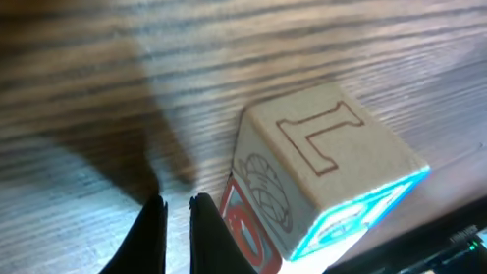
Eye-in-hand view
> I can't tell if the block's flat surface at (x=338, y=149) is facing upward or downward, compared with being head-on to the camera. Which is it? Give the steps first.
Normal (right, down, forward): [0.13, -0.60, -0.79]
Result: Up
